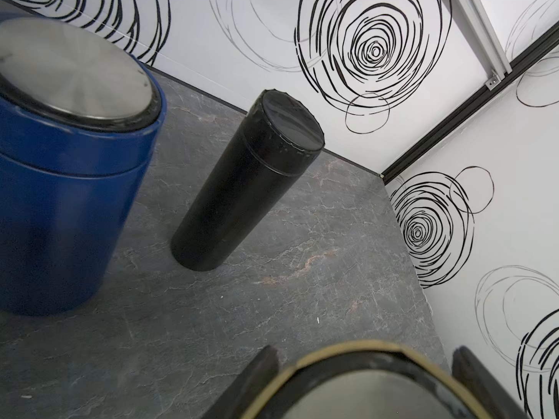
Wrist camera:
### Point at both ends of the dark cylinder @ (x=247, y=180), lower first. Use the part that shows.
(x=187, y=267) and (x=300, y=103)

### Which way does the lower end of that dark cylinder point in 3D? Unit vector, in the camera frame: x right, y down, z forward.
x=-0.48, y=0.55, z=0.69

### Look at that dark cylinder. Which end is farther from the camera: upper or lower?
The lower end.

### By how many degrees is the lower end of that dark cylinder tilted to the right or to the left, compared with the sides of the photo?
To the left by 34 degrees.

